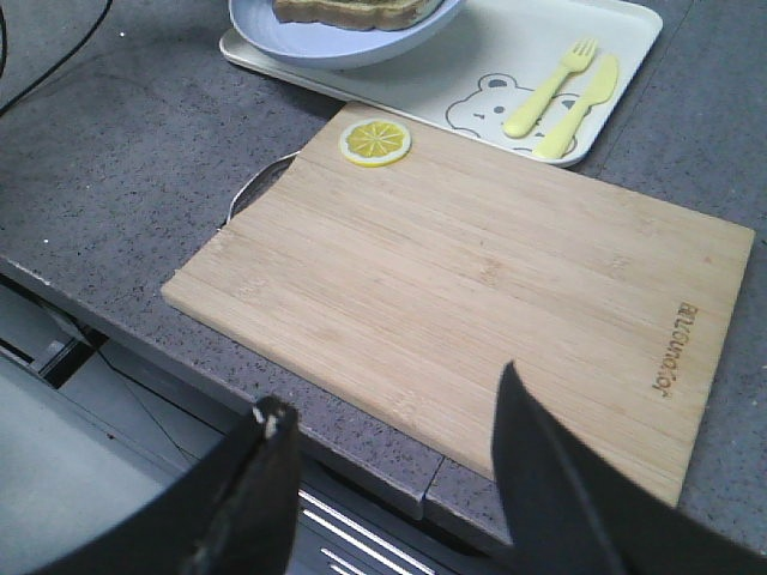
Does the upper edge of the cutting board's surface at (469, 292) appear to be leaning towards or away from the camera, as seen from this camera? Away from the camera
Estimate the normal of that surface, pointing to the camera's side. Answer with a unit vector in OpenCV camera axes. [-0.05, -0.60, -0.80]
